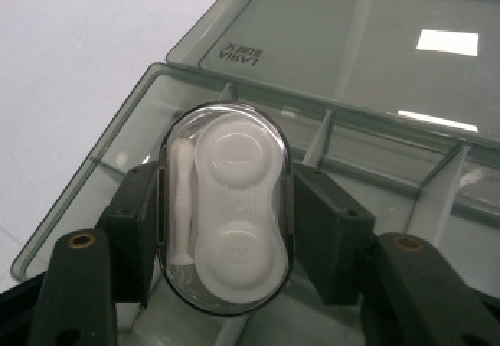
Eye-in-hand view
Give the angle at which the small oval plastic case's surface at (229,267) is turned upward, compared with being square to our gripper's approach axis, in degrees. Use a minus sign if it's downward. 29
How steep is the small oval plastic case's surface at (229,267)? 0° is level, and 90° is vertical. 21°
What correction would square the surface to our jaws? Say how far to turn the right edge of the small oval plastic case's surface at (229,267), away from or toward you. turn it 1° away from me
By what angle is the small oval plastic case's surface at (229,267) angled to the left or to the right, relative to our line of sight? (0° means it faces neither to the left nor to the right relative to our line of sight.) 6° right
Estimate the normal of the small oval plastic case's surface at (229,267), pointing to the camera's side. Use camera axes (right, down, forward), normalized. [0.16, -0.19, -0.97]
